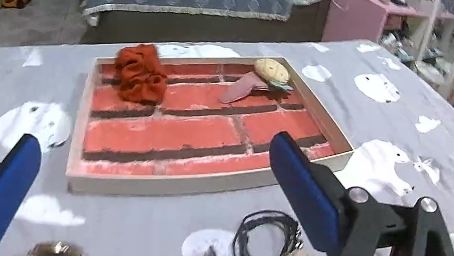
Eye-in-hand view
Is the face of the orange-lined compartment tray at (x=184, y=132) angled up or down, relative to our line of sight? up
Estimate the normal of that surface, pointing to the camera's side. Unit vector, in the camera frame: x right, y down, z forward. (0.17, -0.73, -0.66)
